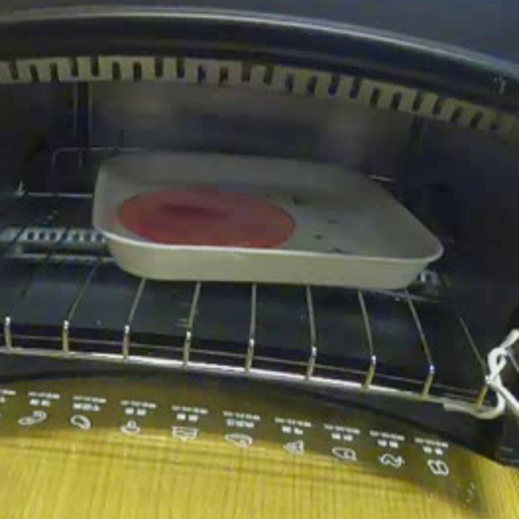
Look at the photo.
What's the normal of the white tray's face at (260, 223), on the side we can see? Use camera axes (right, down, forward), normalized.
(0.10, -0.86, -0.50)
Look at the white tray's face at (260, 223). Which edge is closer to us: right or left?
left
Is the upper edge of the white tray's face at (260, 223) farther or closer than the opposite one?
farther
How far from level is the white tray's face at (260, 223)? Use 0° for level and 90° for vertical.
8°
